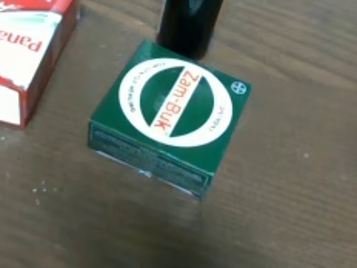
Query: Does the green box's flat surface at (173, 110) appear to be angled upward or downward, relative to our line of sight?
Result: upward
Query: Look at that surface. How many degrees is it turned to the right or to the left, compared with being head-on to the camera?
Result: to the right by 12 deg
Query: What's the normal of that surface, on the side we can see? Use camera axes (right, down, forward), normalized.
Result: x=0.17, y=-0.59, z=-0.79
